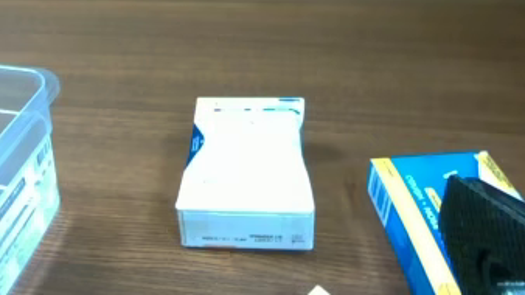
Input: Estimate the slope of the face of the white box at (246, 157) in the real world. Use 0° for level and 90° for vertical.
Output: 3 degrees.
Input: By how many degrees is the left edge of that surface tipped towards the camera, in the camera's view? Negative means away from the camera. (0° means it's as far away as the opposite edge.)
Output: -3
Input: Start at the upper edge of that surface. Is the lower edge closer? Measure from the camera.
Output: Yes.
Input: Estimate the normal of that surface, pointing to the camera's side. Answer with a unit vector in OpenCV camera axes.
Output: x=-0.01, y=-0.74, z=-0.68
